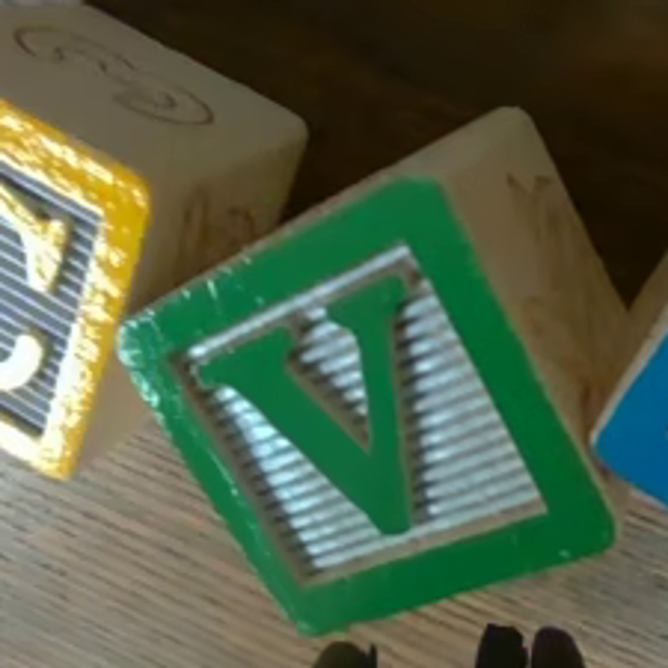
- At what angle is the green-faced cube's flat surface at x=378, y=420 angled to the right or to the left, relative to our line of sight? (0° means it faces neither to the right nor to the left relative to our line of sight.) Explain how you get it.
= Normal (right, down, forward): (-0.34, 0.32, -0.88)
Result: 19 degrees left.
